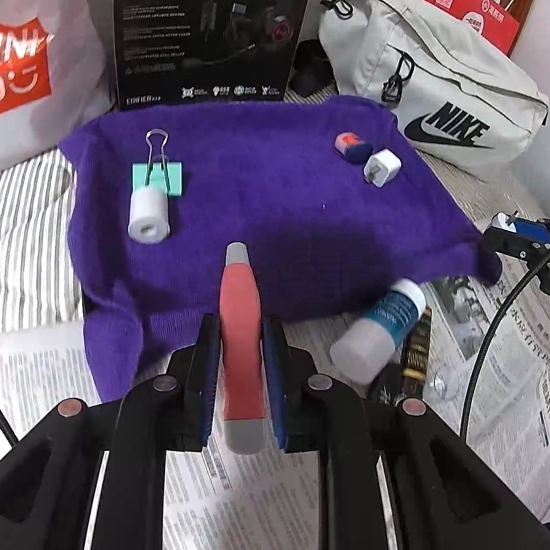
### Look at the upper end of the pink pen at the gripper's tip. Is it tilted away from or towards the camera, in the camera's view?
Away

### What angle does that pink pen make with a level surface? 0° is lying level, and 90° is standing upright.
6 degrees

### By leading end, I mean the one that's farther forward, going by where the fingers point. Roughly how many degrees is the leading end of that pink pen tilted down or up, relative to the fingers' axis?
47 degrees up

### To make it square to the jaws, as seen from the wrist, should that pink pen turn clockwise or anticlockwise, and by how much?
Turn it 3 degrees clockwise

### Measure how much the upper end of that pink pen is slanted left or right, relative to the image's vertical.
3 degrees left

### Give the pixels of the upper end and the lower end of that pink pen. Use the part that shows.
x=237, y=242 and x=246, y=454

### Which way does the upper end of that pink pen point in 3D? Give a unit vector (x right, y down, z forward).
x=-0.09, y=-0.93, z=0.37

